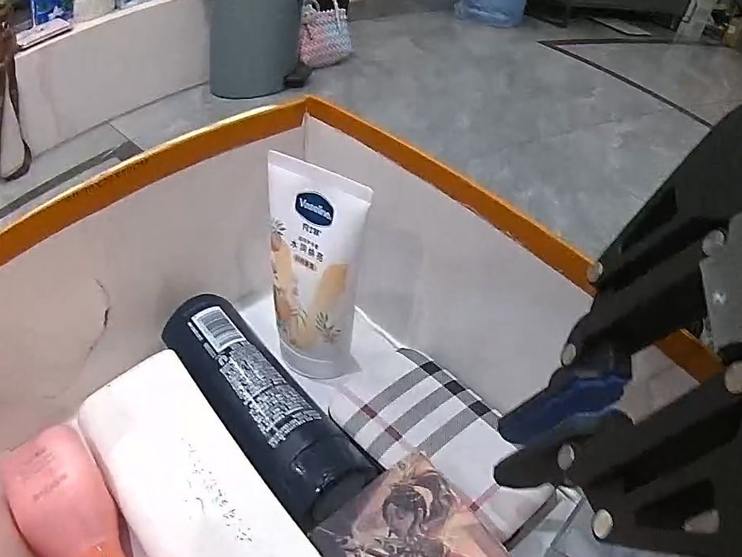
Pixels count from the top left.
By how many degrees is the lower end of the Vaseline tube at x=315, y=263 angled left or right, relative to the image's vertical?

left by 2 degrees

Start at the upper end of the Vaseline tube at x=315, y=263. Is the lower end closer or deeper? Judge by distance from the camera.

deeper

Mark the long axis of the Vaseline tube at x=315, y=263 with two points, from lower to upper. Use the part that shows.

x=314, y=379 and x=323, y=147

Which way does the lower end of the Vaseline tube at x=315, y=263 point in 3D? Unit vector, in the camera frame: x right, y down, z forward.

[-0.06, 0.86, 0.51]

